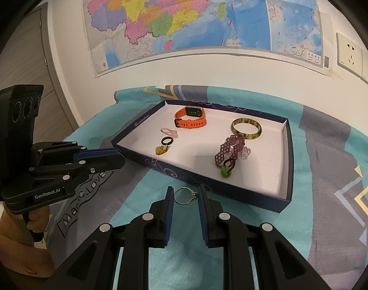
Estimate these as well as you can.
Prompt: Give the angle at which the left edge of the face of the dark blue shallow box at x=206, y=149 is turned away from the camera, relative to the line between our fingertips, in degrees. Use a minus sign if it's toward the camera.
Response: 9

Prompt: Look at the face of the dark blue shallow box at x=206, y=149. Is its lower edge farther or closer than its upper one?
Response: Closer.

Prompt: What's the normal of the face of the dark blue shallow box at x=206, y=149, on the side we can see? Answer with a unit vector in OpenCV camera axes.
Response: x=-0.16, y=-0.74, z=-0.65

